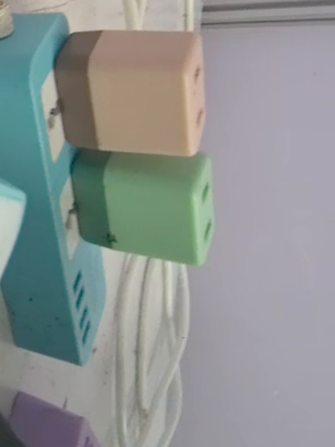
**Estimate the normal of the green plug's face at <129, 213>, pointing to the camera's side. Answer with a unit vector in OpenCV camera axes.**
(-0.24, 0.62, -0.75)

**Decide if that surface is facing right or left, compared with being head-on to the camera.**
Left

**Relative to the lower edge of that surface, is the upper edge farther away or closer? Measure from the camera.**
Closer

